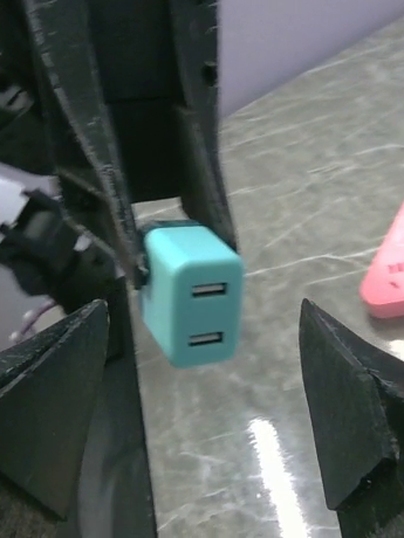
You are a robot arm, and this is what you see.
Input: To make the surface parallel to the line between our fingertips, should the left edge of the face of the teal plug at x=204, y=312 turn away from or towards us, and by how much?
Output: turn it away from us by 19 degrees
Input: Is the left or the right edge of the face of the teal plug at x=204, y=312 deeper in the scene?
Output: the right edge
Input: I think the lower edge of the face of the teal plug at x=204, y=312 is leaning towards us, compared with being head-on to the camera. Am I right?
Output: no
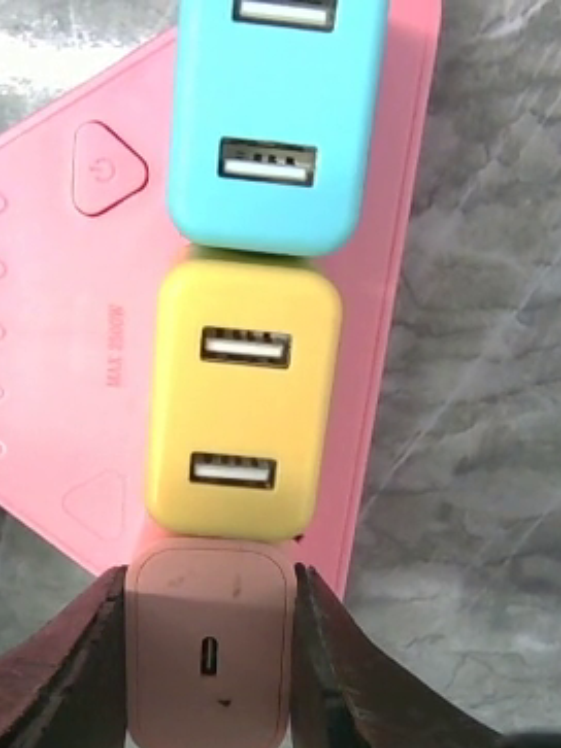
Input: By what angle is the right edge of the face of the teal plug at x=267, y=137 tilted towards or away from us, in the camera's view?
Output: towards us by 3 degrees
